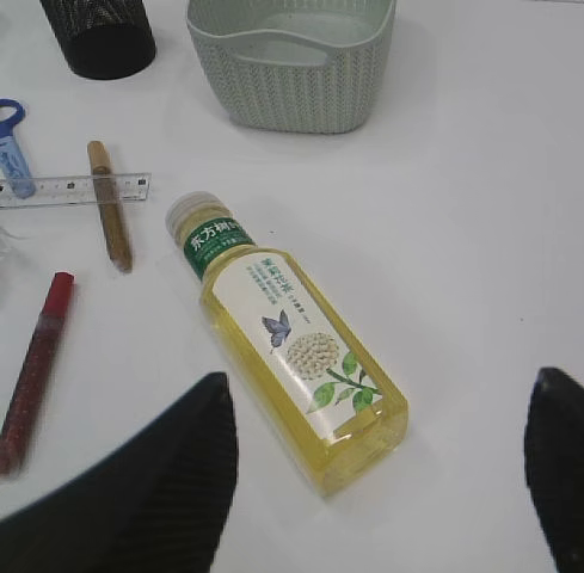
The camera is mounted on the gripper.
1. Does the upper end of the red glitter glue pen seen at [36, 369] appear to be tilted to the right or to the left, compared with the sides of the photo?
right
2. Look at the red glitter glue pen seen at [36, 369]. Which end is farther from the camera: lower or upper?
upper
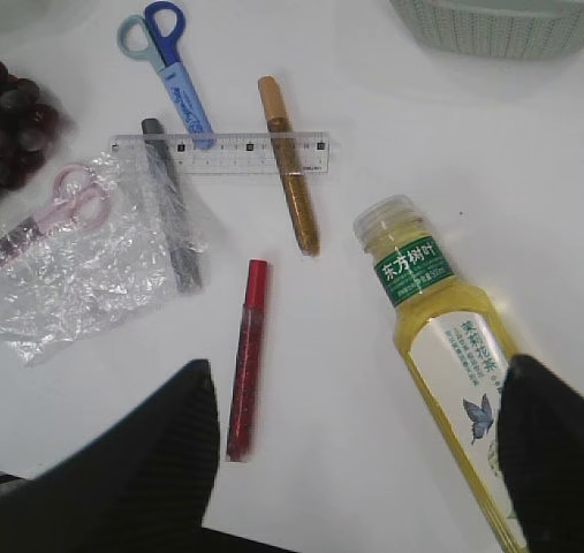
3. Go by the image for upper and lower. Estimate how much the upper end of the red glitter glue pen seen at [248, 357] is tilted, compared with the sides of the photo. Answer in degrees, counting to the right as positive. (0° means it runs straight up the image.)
6
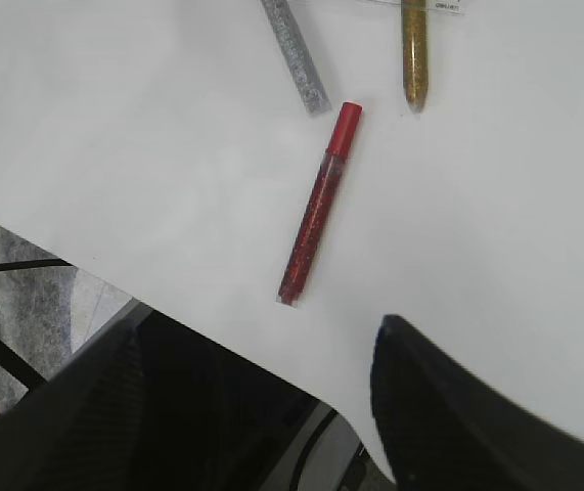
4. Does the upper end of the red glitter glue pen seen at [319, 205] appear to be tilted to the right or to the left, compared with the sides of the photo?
right
